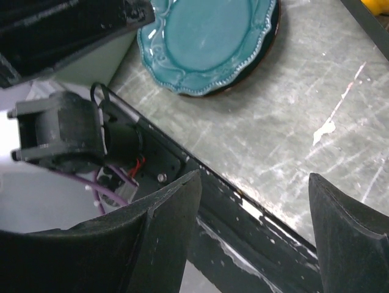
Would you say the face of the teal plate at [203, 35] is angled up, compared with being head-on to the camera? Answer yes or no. Yes.
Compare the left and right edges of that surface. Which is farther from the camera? The left edge.
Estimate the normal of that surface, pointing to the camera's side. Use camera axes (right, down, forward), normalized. [-0.56, -0.11, -0.82]
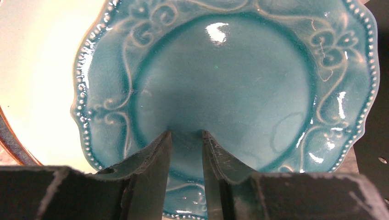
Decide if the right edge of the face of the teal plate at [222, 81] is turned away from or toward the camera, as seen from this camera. Away from the camera.
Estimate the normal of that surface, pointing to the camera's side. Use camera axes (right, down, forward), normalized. [0.08, 0.37, -0.93]
